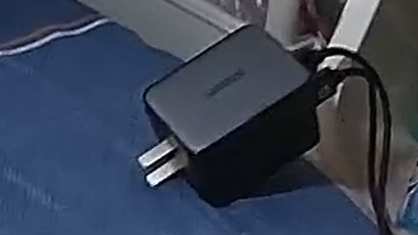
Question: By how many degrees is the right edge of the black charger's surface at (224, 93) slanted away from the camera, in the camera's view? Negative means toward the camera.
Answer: -8

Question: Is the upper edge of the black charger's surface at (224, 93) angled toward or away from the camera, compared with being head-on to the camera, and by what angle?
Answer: 38° away from the camera

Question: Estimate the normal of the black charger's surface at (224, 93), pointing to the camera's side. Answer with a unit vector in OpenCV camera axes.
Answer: x=-0.12, y=-0.58, z=-0.80

